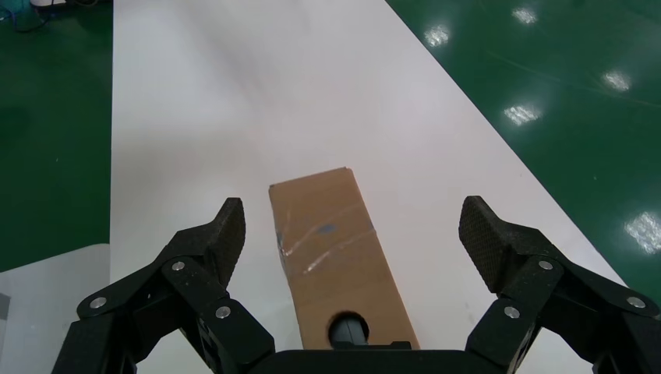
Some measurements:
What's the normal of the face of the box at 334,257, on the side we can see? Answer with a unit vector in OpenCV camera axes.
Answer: x=-0.04, y=-0.54, z=-0.84
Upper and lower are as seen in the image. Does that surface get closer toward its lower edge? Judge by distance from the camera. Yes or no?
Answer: yes
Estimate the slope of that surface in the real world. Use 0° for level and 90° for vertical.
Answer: 1 degree
